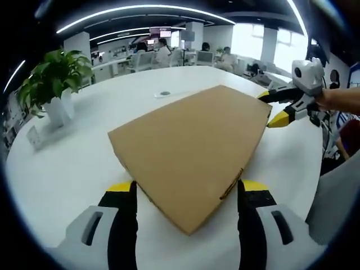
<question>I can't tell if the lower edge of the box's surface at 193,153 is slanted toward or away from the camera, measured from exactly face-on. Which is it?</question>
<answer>toward</answer>
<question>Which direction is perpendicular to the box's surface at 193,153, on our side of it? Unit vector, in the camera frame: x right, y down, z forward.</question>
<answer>x=0.00, y=-0.73, z=-0.68</answer>
